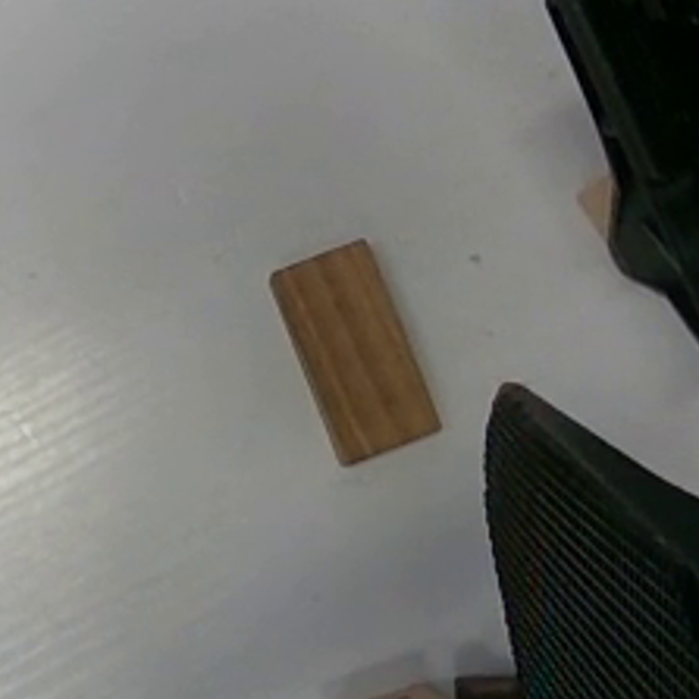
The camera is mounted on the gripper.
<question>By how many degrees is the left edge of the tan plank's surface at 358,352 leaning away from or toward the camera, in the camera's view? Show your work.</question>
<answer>Normal (right, down, forward): (0.11, -0.12, -0.99)
Result: 7 deg toward.</answer>
